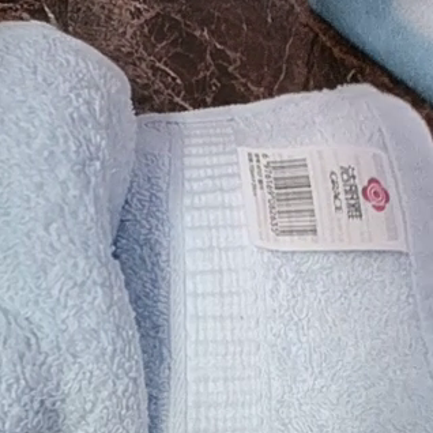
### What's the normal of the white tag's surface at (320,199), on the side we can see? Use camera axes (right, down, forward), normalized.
(0.02, -0.51, -0.86)

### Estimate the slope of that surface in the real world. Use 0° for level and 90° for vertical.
4°

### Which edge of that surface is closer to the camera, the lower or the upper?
lower

